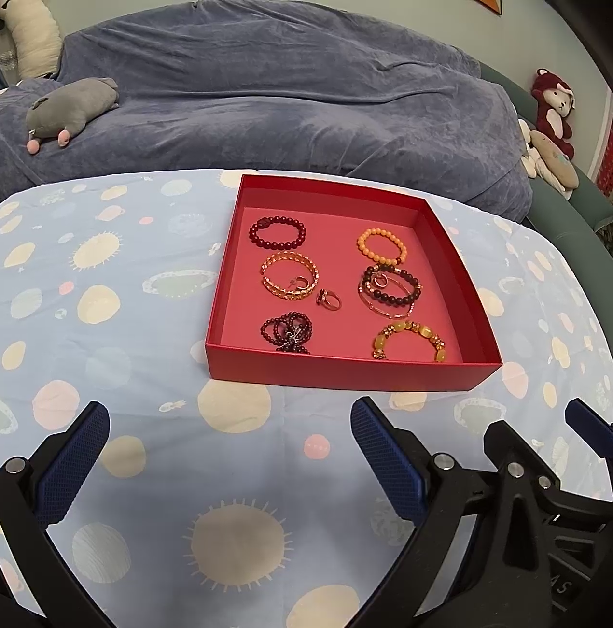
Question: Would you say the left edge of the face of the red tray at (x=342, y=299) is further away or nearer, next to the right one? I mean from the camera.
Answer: nearer

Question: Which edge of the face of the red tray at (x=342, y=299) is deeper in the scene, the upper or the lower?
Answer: upper

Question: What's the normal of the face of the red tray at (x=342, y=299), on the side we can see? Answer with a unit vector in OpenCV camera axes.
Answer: x=0.17, y=-0.60, z=-0.78

